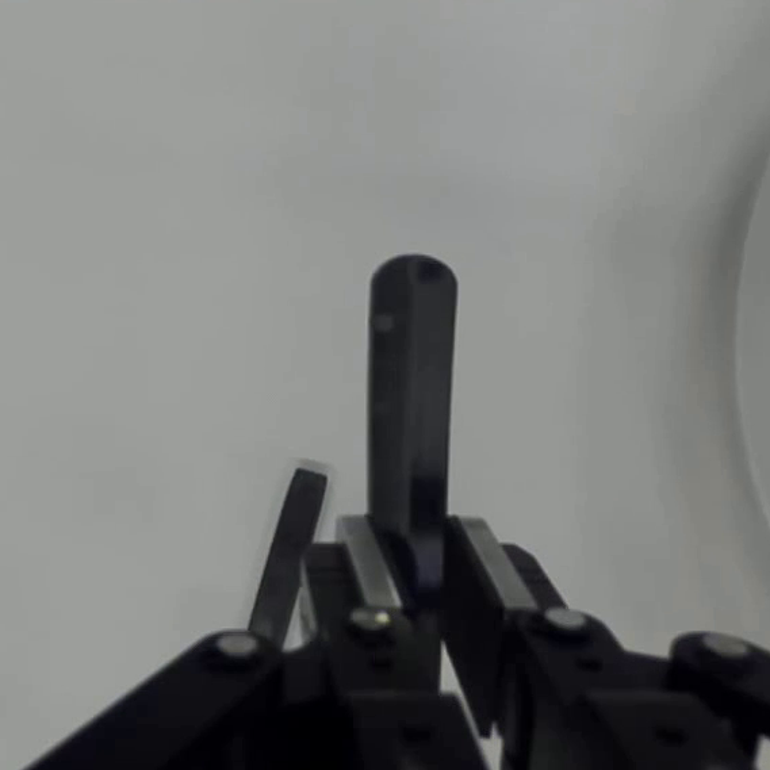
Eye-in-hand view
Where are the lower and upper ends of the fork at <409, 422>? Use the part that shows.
<410, 587> and <408, 254>
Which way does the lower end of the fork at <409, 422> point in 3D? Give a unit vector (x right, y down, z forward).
[0.01, 1.00, -0.01]
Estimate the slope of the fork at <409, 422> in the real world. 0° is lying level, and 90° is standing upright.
3°
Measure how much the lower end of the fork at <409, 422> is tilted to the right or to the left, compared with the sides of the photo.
0°
